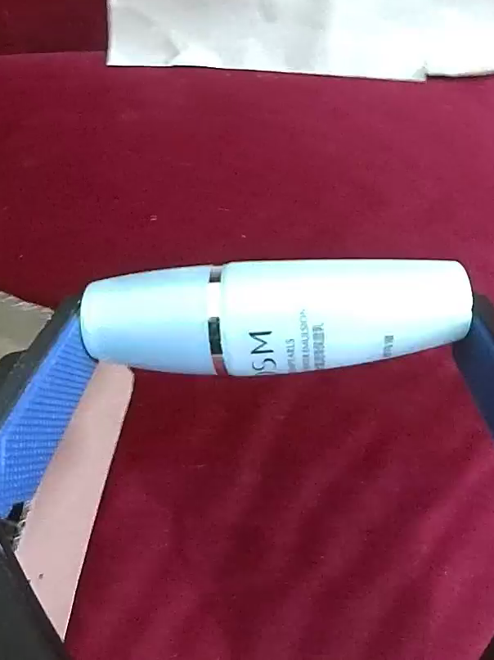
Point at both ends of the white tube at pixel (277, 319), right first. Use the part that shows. (472, 298) and (81, 323)
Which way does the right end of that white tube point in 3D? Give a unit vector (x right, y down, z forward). x=0.99, y=-0.06, z=-0.10
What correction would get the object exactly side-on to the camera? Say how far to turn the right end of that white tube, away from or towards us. Turn it 3° away from us.
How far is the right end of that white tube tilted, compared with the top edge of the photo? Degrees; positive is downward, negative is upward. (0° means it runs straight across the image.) -4
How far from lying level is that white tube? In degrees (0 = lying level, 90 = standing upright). 1°.
